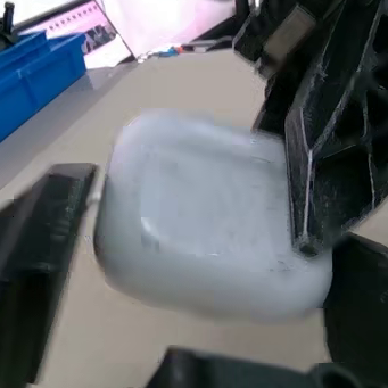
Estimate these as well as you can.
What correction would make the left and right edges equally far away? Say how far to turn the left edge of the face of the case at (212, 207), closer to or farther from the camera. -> turn it 15 deg farther from the camera
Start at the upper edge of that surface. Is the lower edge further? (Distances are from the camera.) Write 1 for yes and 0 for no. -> 0
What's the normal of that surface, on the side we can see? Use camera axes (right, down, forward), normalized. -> [0.20, -0.47, -0.86]
